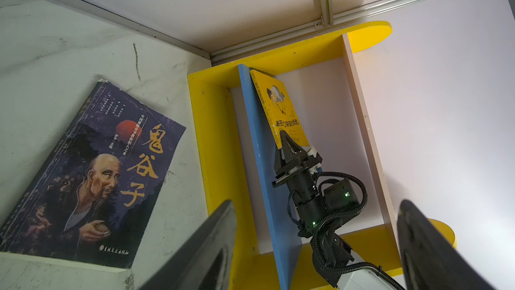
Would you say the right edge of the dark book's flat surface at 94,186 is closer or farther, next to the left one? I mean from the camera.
Farther

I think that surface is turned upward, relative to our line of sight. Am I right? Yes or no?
Yes

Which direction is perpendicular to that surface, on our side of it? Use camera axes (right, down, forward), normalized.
(0.88, -0.23, -0.42)

